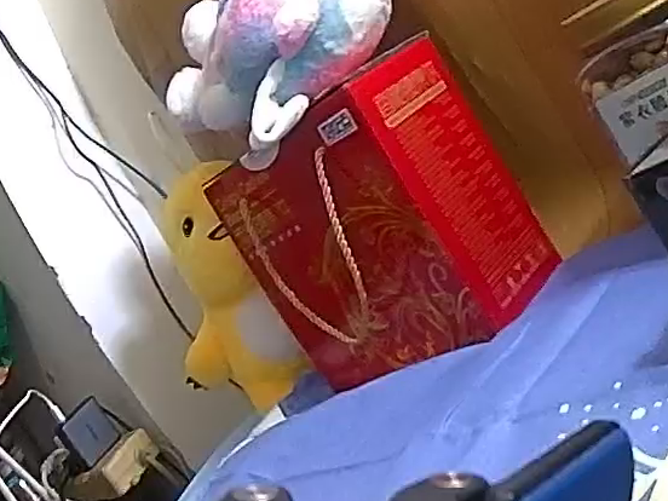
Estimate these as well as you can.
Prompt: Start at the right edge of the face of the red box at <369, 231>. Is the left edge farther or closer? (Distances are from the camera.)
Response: Farther.

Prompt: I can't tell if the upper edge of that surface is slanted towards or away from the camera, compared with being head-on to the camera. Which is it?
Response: Towards.

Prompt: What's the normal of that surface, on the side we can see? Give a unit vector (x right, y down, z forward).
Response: x=-0.58, y=0.47, z=-0.67

